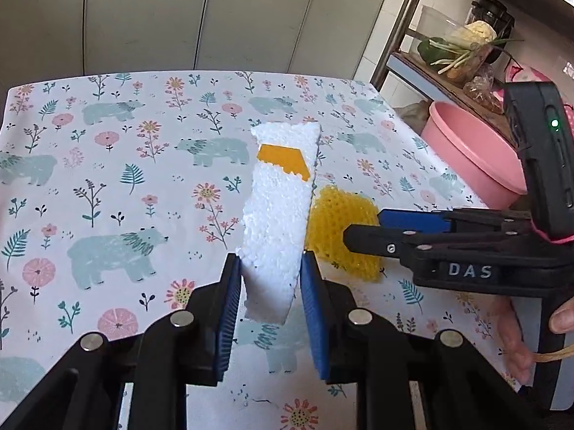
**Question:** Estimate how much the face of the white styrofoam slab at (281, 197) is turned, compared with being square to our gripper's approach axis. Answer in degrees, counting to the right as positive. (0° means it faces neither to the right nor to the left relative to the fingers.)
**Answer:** -5

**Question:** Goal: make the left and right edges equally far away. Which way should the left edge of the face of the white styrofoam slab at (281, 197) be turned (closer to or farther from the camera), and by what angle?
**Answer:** turn it closer to the camera by 2 degrees

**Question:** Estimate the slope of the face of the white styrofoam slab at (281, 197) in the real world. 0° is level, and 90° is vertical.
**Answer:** 32 degrees

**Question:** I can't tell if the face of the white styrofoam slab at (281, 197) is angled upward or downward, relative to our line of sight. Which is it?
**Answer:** upward

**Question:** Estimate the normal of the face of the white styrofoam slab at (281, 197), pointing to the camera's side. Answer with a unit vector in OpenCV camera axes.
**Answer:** (-0.01, -0.26, -0.97)

